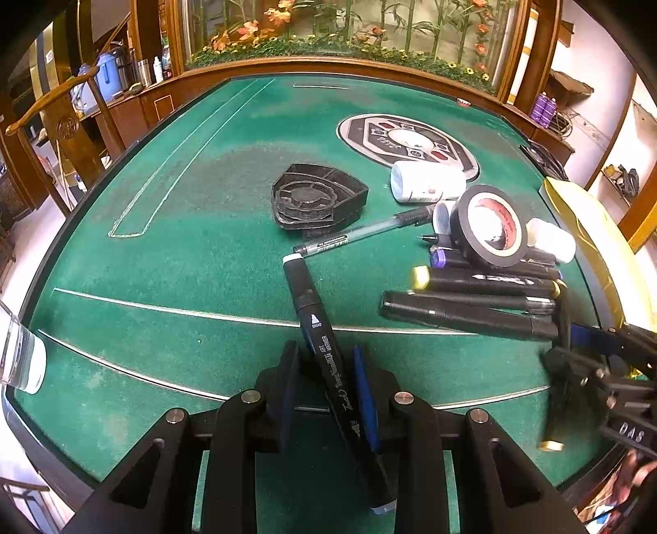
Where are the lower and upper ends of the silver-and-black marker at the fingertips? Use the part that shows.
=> (386, 511) and (290, 254)
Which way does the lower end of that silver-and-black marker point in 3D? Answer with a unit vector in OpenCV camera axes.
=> (0.33, 0.77, -0.54)
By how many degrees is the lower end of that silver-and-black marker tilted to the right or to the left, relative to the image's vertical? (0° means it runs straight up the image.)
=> To the right by 20°.
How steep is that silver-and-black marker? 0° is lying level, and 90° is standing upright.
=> 0°.
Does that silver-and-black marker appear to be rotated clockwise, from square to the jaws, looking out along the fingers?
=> No.
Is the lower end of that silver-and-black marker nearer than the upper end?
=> Yes.
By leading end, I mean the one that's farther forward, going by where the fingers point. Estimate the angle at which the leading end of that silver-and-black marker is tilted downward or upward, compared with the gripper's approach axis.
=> Upward by 43°.
